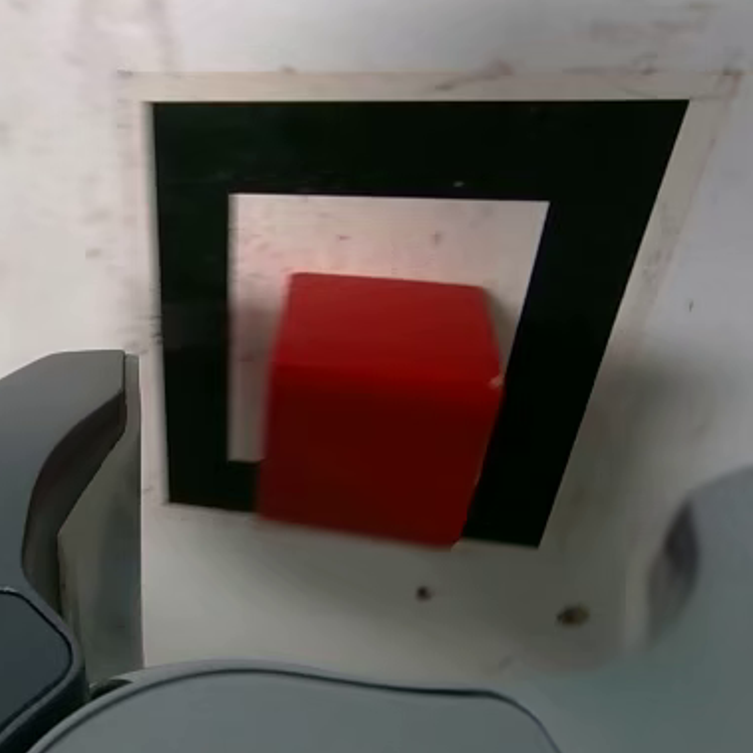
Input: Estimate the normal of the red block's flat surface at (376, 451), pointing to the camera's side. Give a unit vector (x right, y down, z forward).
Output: x=-0.01, y=0.43, z=-0.90
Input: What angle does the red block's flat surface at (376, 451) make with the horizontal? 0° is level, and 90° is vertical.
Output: 4°
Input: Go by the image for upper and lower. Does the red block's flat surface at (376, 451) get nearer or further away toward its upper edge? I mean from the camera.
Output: Nearer
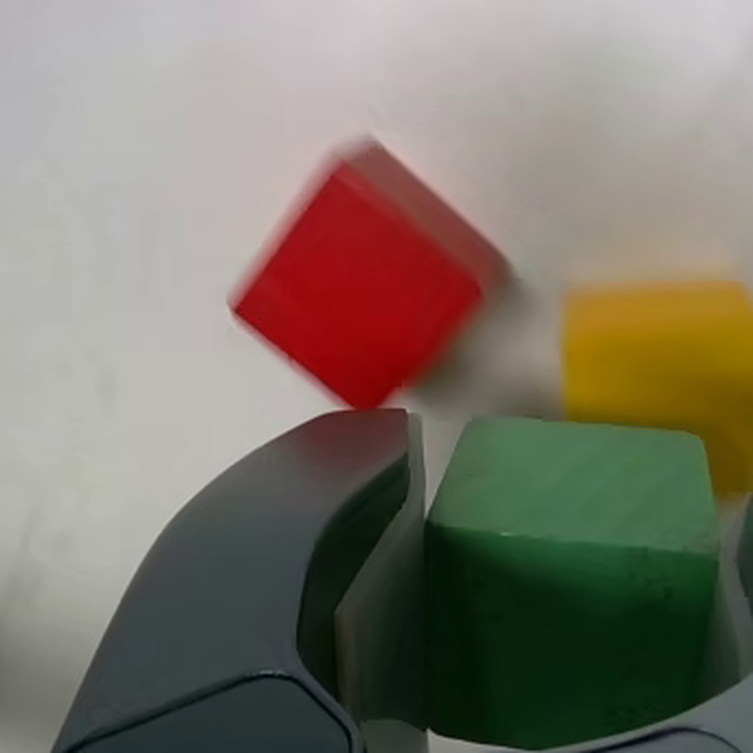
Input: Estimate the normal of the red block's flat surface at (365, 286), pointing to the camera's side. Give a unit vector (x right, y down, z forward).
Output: x=-0.21, y=0.33, z=-0.92
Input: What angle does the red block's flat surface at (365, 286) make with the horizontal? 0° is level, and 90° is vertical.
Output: 1°
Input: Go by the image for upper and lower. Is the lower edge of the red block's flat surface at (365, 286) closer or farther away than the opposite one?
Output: Farther away
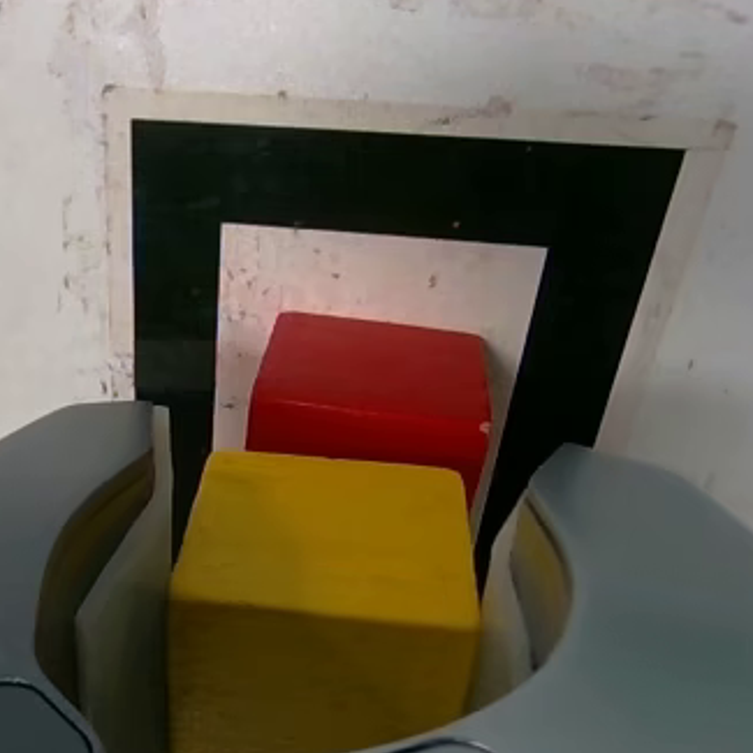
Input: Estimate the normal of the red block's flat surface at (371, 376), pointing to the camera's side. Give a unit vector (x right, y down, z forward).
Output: x=0.13, y=-0.90, z=-0.42
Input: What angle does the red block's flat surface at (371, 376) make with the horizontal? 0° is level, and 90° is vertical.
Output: 89°
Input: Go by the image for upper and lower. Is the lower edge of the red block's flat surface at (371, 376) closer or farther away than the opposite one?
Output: Closer
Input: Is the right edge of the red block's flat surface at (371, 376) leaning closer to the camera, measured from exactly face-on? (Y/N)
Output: N
